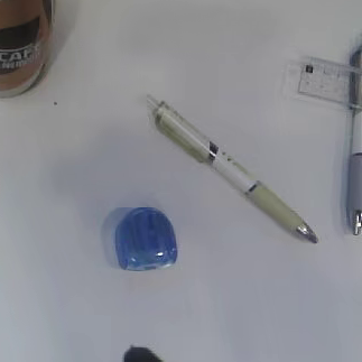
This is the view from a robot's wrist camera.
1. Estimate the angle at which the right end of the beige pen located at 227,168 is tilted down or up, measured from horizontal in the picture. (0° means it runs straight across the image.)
39 deg down
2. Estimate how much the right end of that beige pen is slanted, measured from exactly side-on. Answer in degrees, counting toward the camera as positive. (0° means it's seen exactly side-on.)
-4
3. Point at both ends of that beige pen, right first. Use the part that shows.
317,241 and 144,100
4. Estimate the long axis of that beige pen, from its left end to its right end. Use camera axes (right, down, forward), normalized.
(0.75, 0.66, 0.02)
